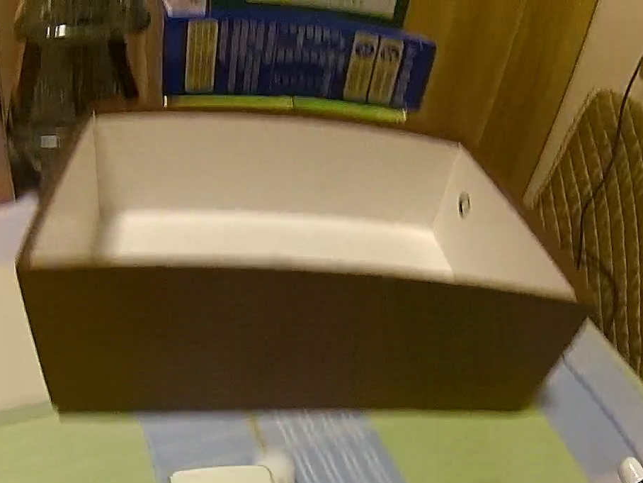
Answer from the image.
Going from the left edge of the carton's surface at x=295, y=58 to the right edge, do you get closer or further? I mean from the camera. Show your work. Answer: Normal (right, down, forward): [0.28, 0.56, -0.78]
Result: further
